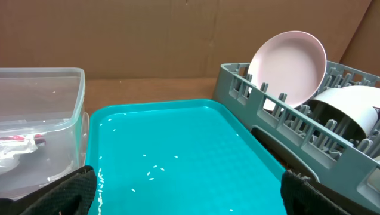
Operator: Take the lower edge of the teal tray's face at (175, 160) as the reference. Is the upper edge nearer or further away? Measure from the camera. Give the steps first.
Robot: Normal (right, down, forward): [0.12, -0.85, -0.51]
Result: further away
